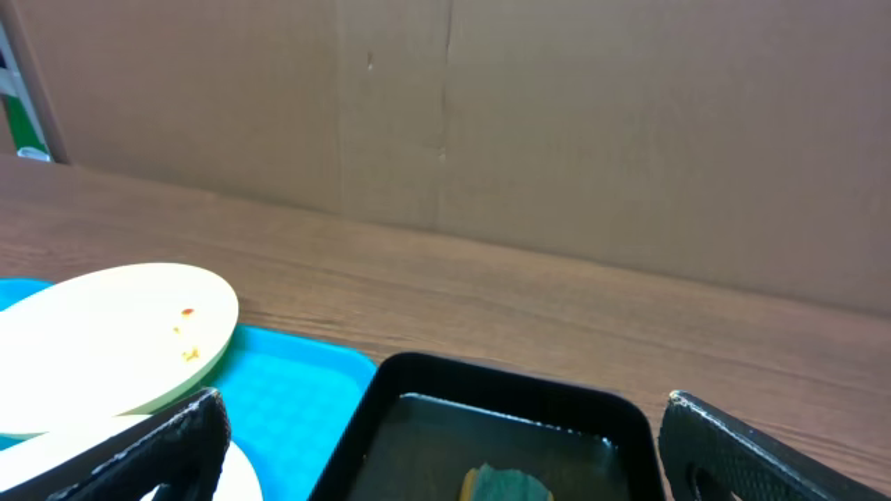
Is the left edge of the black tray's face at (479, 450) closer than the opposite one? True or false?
True
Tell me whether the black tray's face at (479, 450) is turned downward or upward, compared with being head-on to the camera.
Up
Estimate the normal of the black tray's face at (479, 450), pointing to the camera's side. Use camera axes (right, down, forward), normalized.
(0.09, -0.90, -0.43)
